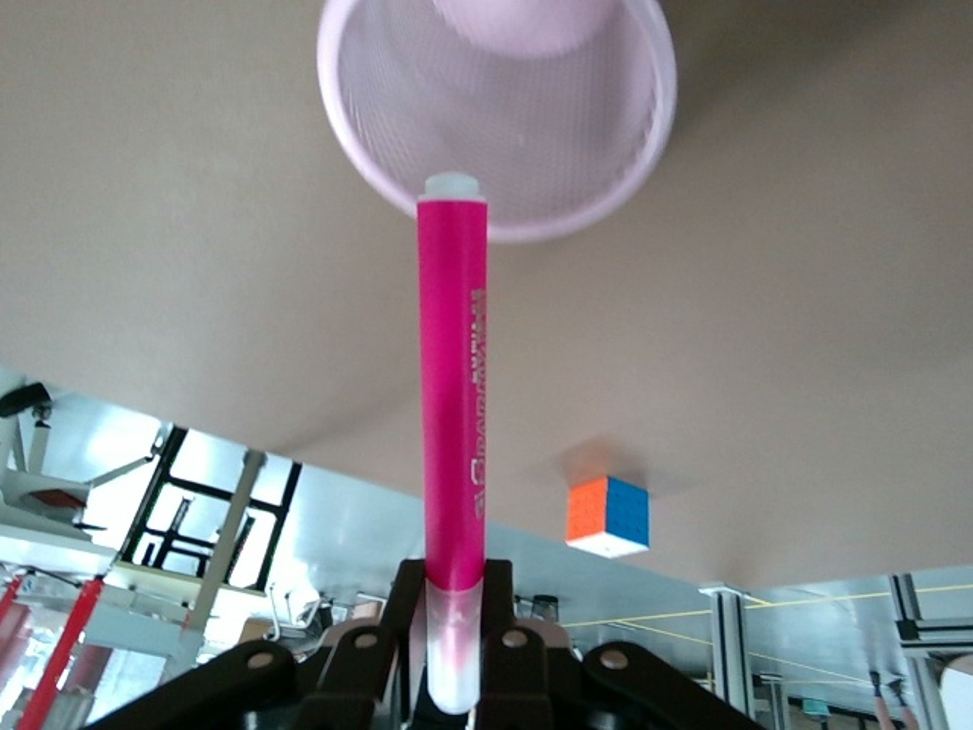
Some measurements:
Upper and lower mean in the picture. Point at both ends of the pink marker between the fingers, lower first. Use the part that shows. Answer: (453, 712) and (452, 174)
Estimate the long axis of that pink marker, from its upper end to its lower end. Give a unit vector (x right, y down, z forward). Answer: x=-0.02, y=0.96, z=0.29
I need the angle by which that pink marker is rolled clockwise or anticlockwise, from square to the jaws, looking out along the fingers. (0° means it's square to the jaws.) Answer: 2° clockwise.
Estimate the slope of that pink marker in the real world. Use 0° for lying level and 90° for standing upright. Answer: 42°.
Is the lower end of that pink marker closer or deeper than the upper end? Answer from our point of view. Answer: Deeper.
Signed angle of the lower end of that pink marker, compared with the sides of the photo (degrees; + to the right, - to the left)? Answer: 0
